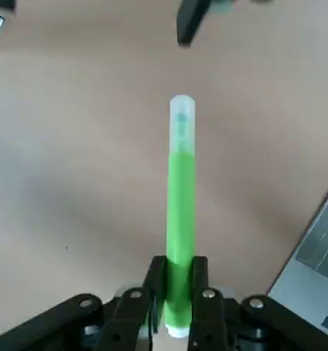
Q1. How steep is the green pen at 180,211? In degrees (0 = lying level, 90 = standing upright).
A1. 9°

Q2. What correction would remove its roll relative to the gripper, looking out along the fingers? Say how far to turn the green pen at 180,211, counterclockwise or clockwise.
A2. Turn it CCW by 1°

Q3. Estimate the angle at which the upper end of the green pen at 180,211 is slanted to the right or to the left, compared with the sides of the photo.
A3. Right by 2°

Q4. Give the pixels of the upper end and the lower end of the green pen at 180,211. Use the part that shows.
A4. 183,95 and 177,337

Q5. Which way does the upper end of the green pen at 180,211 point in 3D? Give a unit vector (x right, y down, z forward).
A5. [0.03, -0.99, 0.10]

